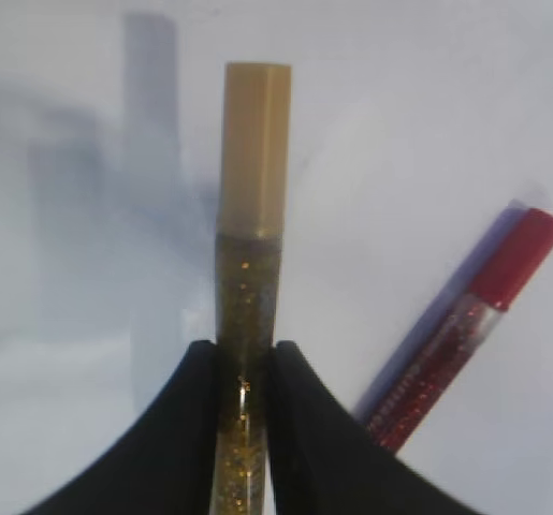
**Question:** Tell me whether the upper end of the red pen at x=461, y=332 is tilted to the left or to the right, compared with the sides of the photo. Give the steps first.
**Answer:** Ends: upper x=551, y=216; lower x=376, y=442
Result: right

